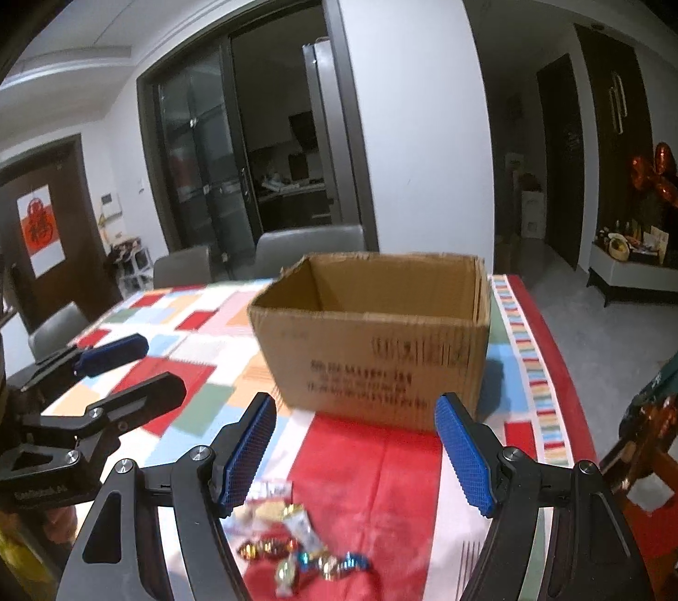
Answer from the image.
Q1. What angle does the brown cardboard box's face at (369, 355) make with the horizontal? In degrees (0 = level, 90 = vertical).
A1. 89°

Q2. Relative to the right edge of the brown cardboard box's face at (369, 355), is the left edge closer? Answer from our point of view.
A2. no

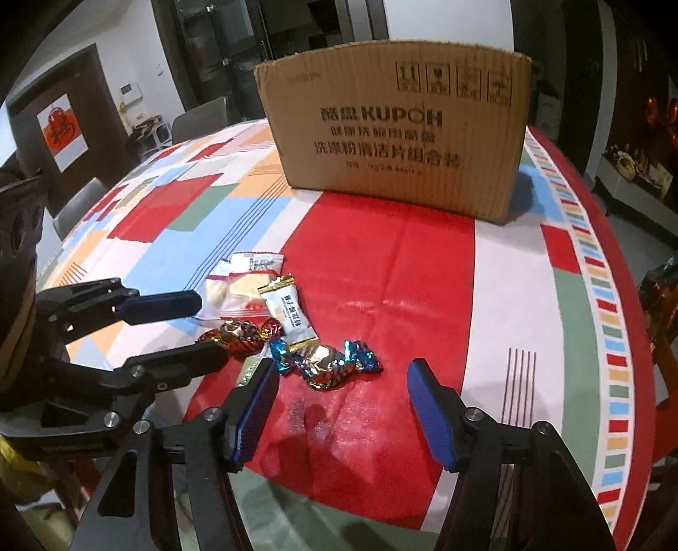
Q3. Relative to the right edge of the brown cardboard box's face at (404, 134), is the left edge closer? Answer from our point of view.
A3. no

